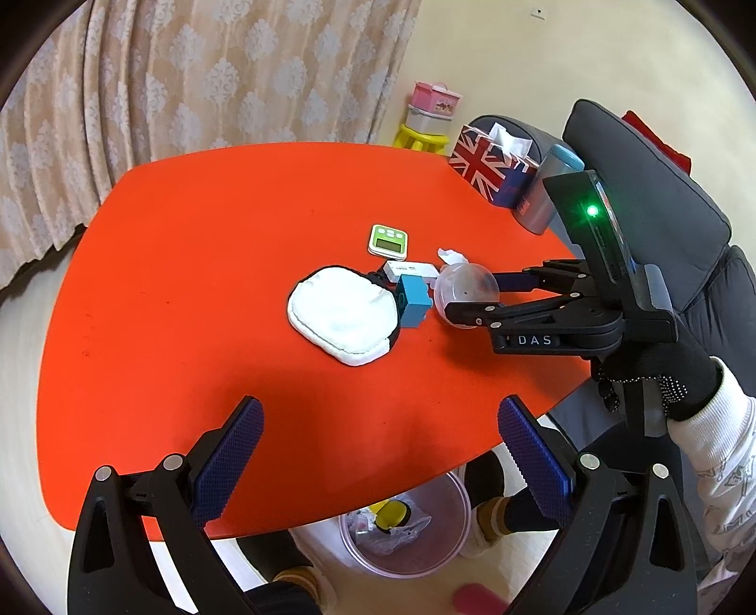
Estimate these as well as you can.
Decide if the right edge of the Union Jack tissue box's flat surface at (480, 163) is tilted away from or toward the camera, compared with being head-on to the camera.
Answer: toward
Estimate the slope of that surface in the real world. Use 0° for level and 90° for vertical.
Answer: 89 deg
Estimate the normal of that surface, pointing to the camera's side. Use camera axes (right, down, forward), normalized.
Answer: (-0.92, 0.12, -0.37)
